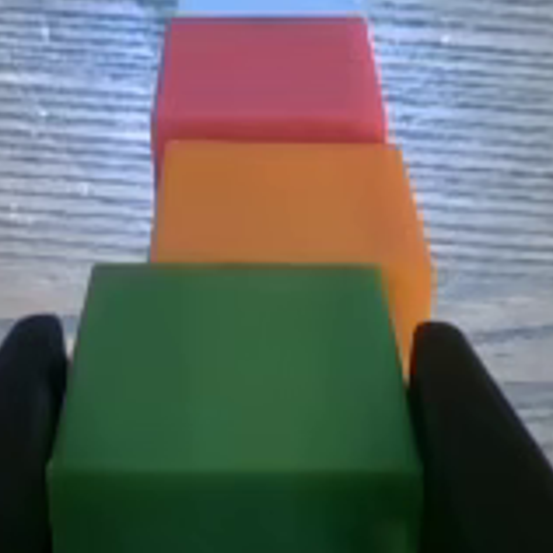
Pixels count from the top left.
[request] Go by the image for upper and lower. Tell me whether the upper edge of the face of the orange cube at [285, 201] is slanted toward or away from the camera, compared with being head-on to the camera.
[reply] away from the camera
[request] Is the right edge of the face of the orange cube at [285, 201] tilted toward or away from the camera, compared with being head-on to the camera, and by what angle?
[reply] 2 deg away from the camera
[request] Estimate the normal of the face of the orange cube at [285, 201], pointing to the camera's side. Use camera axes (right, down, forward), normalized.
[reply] [0.02, -0.74, -0.67]
